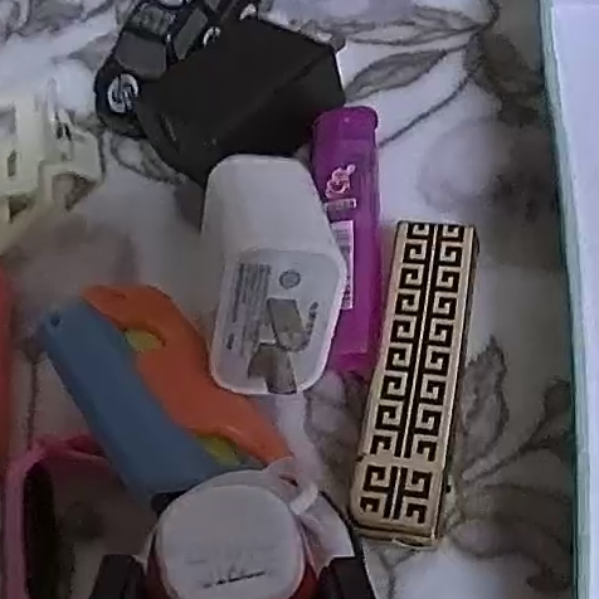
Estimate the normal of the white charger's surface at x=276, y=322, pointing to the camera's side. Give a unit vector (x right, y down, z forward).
(0.14, 0.54, -0.83)
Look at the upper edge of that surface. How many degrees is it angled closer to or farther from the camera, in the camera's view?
Closer by 35 degrees
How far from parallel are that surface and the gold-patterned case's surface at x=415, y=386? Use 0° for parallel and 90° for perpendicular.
67 degrees
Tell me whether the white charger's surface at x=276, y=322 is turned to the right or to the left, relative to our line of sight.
Right
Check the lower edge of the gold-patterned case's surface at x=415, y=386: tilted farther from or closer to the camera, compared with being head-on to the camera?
Closer
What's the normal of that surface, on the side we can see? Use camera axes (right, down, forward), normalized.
(-0.21, -0.50, -0.84)
